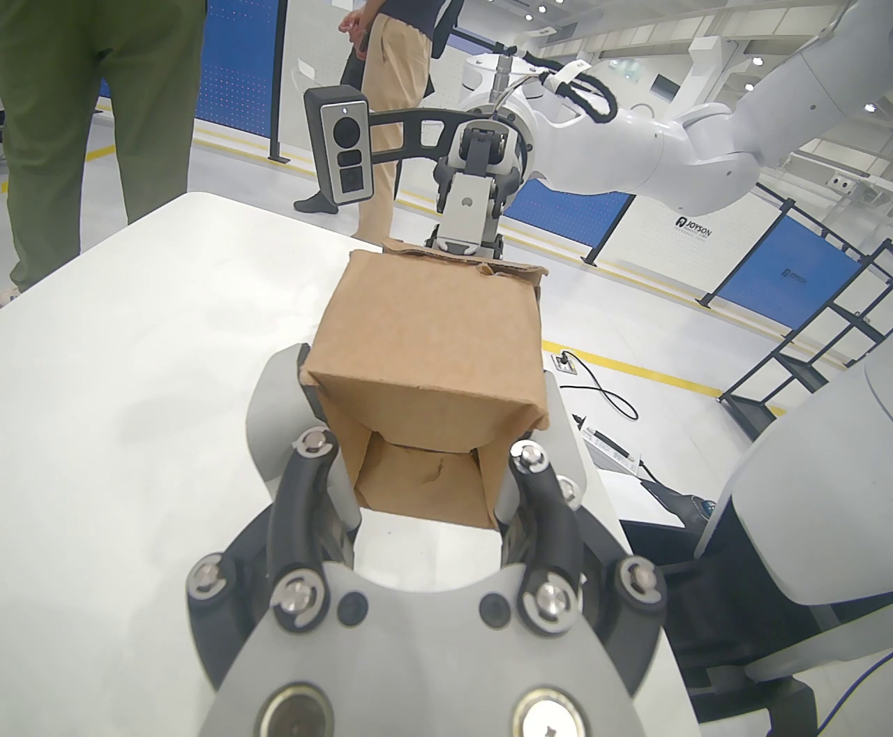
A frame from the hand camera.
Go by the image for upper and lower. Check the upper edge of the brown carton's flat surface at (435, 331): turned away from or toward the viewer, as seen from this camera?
away
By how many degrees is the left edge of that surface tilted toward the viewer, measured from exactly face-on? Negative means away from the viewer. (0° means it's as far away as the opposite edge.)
4
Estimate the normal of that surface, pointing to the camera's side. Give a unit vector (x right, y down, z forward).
x=0.08, y=-0.50, z=-0.86
